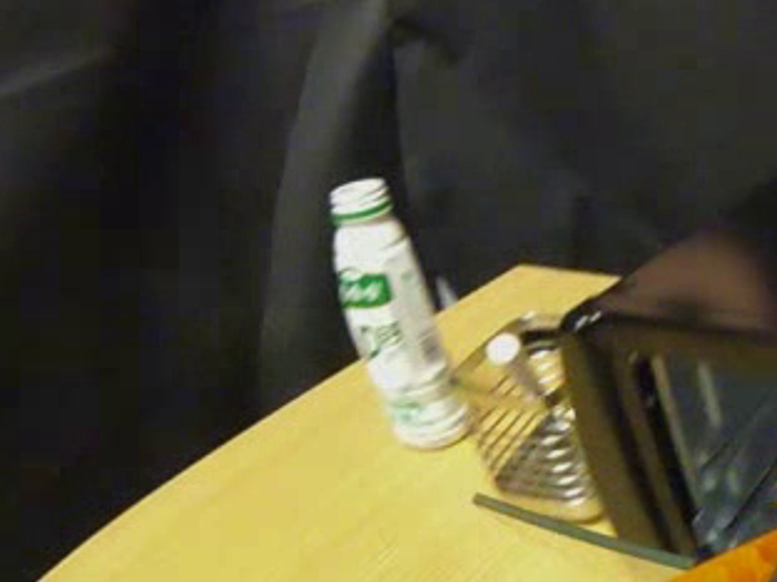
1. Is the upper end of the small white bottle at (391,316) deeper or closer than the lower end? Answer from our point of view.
closer
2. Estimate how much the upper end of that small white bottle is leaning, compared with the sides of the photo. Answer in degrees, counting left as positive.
18
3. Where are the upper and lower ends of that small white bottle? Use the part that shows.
(354,181) and (442,446)
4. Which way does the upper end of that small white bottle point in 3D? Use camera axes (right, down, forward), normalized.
(-0.26, -0.92, -0.29)
